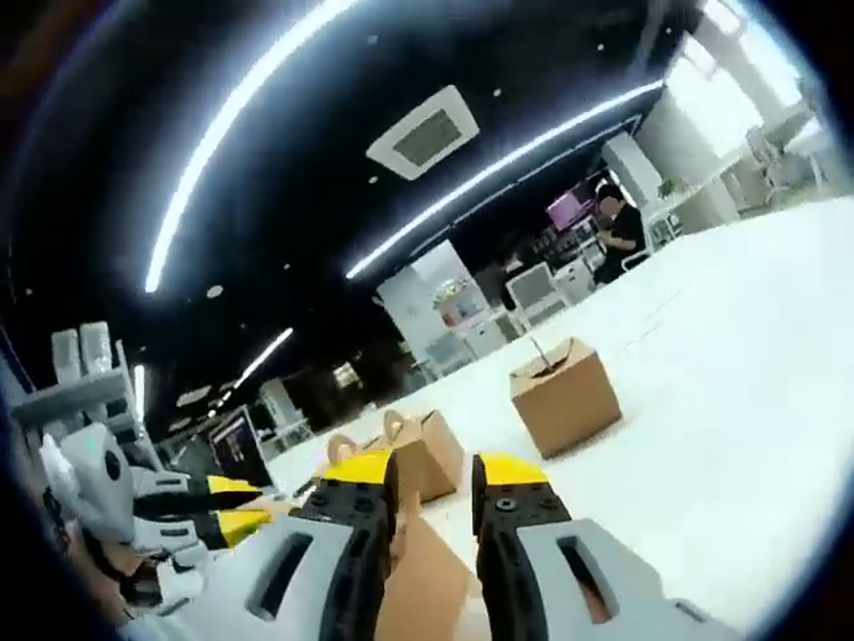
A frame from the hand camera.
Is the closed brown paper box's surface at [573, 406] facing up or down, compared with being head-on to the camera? Down.
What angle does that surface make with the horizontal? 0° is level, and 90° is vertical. 90 deg.
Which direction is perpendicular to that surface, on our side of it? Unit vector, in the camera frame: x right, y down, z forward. (-0.27, 0.10, -0.96)
